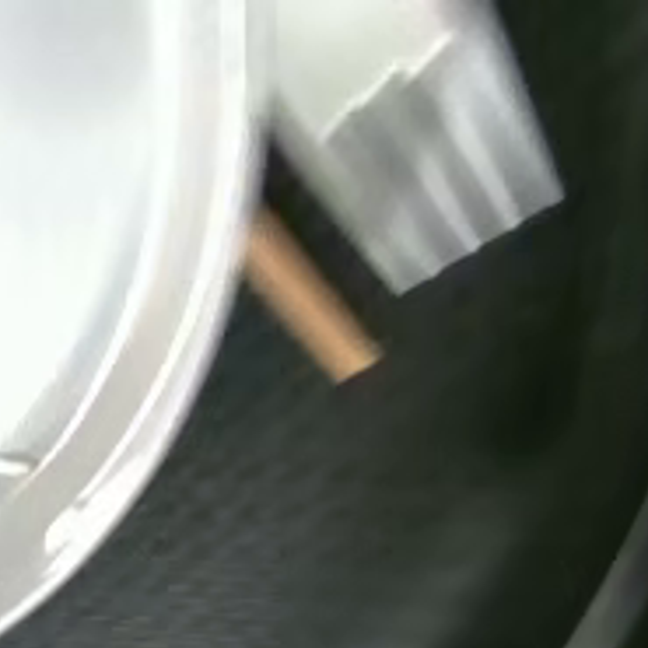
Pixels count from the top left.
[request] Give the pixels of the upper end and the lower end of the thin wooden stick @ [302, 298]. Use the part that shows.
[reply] [244, 225] and [359, 371]
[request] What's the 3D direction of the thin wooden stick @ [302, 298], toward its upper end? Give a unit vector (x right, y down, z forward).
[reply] [-0.61, -0.77, -0.19]
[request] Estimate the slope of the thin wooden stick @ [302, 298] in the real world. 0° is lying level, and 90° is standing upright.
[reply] 1 degree
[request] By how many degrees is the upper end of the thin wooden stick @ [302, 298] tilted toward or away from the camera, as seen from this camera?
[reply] 10 degrees toward
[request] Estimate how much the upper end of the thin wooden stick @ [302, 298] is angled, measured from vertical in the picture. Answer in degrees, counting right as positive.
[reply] -38
